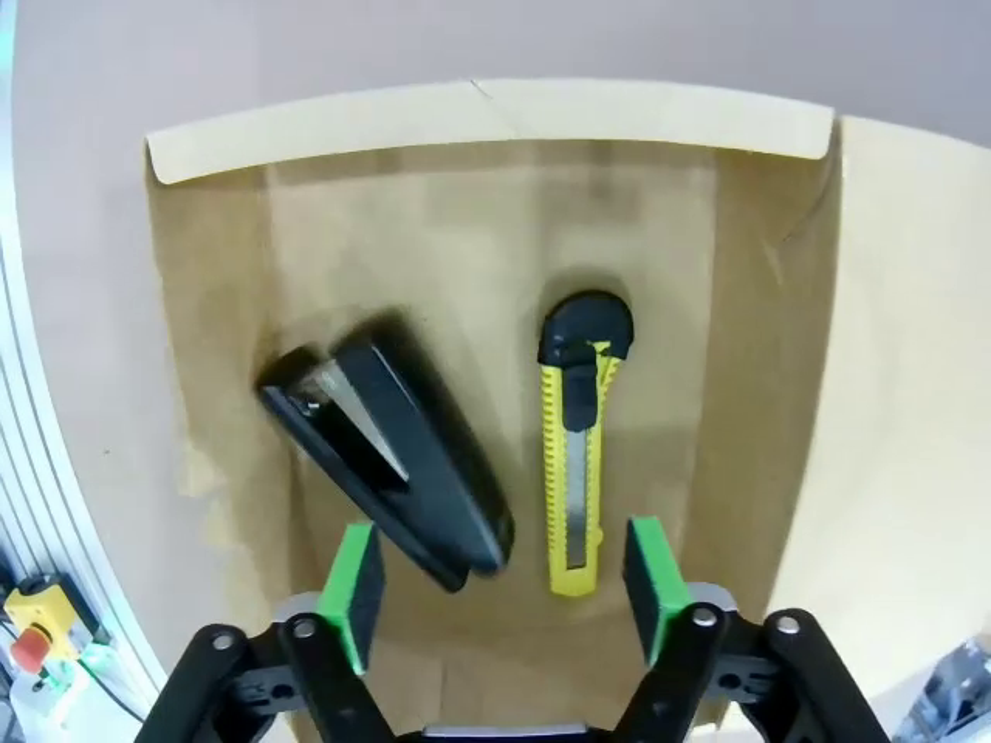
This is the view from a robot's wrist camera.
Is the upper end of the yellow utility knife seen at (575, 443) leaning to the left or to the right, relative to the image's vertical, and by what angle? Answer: 1° right
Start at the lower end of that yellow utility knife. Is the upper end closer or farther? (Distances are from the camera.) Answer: Closer
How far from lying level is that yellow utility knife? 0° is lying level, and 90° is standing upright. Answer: 5°
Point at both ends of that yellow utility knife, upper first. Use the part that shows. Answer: (576, 290) and (570, 595)
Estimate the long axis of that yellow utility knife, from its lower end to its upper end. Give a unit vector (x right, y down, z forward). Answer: (-0.05, -0.91, -0.40)
